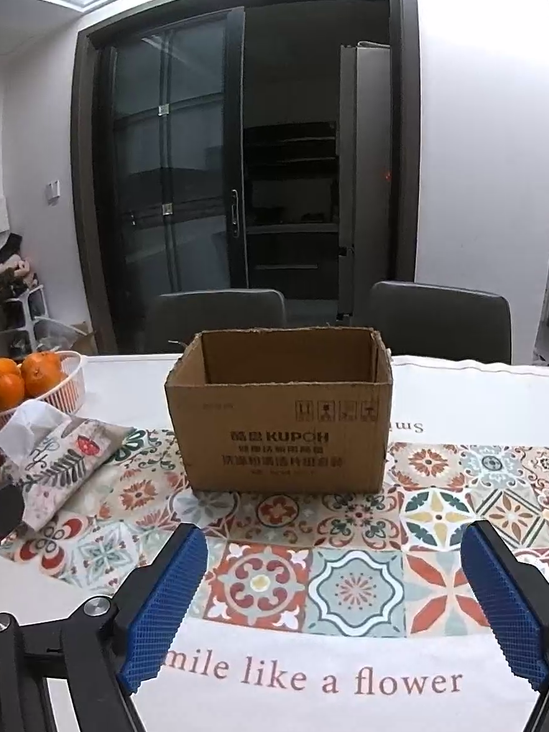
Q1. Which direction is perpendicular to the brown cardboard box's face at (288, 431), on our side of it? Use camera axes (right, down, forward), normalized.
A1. (-0.13, 0.46, -0.88)

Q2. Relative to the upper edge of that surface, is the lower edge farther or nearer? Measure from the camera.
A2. farther

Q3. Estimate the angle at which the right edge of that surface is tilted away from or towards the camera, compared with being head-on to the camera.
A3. 7 degrees towards

